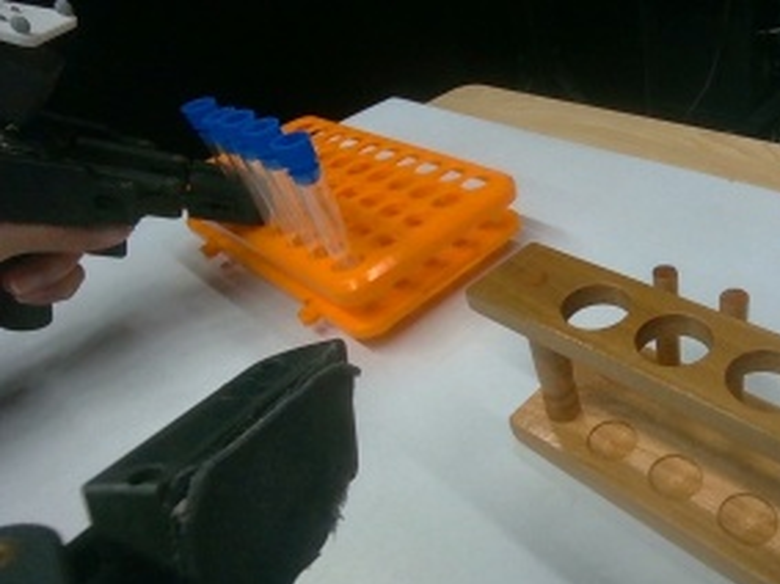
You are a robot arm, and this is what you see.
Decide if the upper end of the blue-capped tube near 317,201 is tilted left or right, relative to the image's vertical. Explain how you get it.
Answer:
Ends: upper 287,134; lower 344,264
Result: Left.
